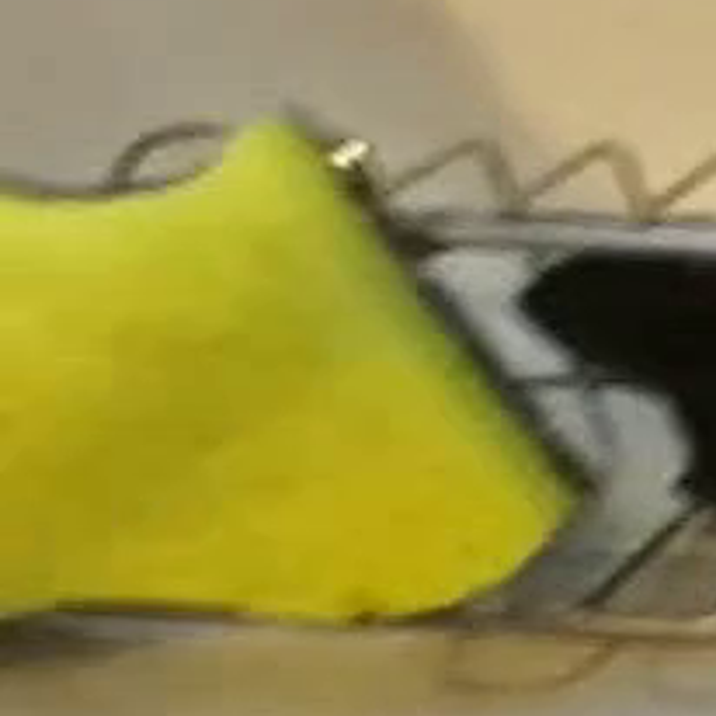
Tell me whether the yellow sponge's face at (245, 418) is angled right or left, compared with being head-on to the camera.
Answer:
Left.
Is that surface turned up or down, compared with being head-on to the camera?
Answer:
Down.
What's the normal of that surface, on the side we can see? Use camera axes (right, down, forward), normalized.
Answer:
[-0.40, 0.43, -0.81]
